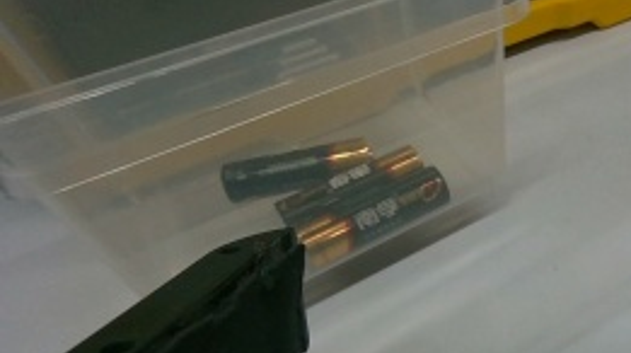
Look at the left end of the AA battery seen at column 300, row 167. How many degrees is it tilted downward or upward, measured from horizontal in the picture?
15 deg down

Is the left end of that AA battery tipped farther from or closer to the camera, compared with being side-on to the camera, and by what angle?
13 deg closer

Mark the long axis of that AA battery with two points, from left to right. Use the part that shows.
column 224, row 187 and column 369, row 149

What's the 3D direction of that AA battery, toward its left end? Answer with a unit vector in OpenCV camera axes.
(-0.93, 0.29, -0.24)

